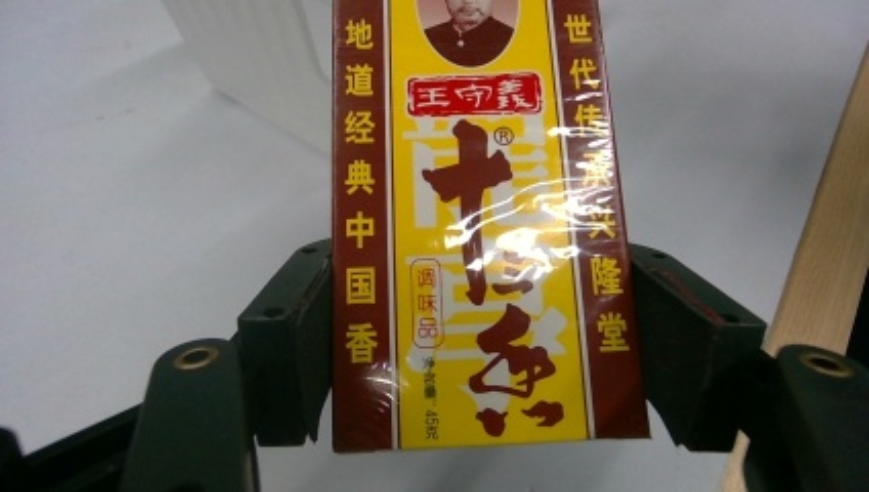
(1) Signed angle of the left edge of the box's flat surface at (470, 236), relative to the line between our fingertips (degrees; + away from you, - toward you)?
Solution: -2
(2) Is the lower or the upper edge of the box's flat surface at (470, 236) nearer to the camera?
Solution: Lower
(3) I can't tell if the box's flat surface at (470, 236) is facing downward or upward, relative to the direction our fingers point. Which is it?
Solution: Up
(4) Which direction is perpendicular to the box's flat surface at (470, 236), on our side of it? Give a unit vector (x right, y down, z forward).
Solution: x=0.03, y=-0.18, z=-0.98
